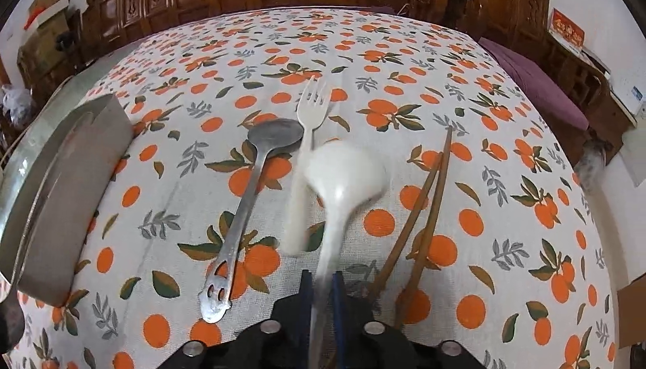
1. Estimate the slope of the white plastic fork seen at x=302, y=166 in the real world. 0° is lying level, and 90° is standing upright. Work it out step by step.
Ends: upper x=317, y=78; lower x=290, y=255
Axis, lower to upper (right, down, forward): [0.07, -0.80, 0.60]
Up: [0.01, -0.60, -0.80]
Result: 0°
